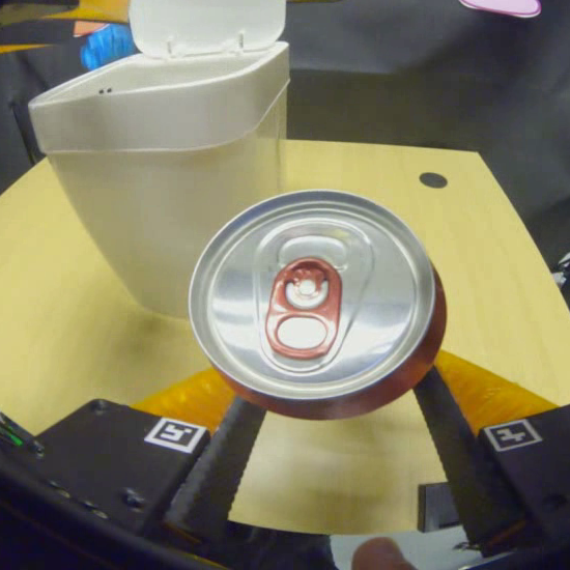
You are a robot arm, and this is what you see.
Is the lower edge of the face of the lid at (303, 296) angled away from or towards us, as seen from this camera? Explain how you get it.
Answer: Normal (right, down, forward): (-0.27, -0.26, -0.93)
Result: towards
